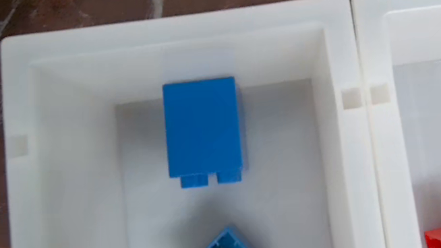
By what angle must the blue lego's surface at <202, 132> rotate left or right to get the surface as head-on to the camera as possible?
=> turn it 12 degrees right
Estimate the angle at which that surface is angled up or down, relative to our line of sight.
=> 5 degrees up
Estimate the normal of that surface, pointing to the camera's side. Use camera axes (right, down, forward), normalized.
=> [-0.17, -0.10, -0.98]
